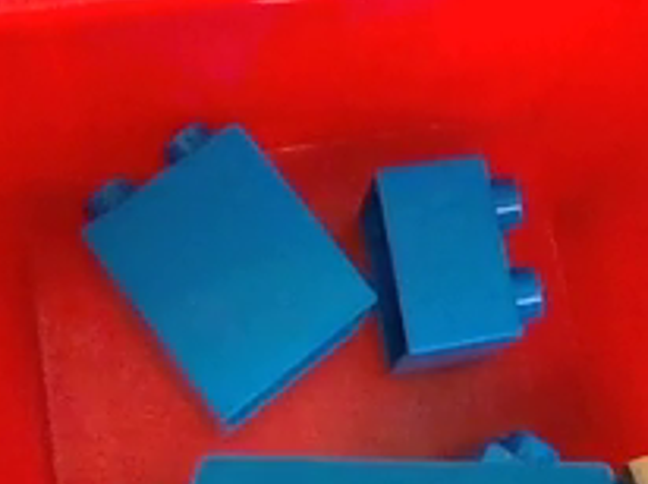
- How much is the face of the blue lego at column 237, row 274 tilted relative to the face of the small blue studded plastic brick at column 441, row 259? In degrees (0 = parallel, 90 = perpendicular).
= 2 degrees
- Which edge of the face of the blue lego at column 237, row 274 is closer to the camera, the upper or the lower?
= lower
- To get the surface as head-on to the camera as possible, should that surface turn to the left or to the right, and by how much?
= turn it 3 degrees left
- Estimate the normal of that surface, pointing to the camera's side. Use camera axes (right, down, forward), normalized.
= (0.11, -0.22, -0.97)
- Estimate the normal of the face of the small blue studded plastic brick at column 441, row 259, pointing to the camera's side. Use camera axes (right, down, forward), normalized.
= (0.07, -0.22, -0.97)
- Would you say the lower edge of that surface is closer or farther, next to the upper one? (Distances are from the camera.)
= closer
